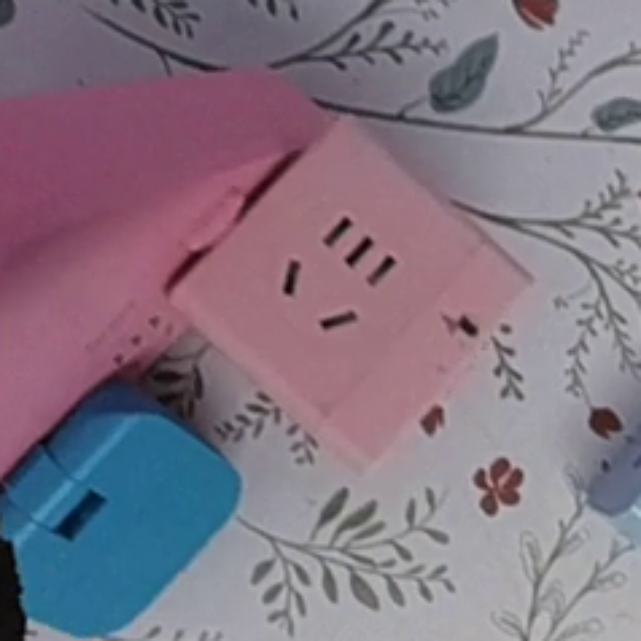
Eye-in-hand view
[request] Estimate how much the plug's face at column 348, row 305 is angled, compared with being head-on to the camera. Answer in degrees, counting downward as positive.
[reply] -6
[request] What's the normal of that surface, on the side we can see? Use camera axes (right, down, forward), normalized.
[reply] [0.02, -0.09, -1.00]
